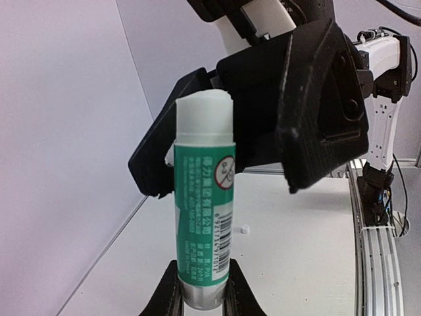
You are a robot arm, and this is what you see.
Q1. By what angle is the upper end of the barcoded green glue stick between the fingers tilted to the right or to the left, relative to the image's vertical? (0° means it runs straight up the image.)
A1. To the right by 1°

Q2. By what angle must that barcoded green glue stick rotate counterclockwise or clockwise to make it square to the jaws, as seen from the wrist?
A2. Turn it counterclockwise by 1°

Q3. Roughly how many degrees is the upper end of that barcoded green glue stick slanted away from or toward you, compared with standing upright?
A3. Away from me by 17°

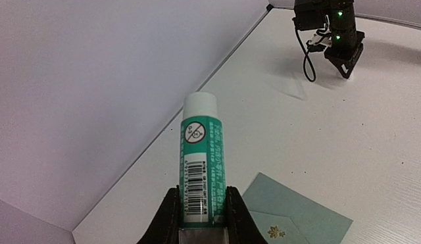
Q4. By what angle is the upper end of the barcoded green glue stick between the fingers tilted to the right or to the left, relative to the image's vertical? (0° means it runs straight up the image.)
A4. To the left by 1°

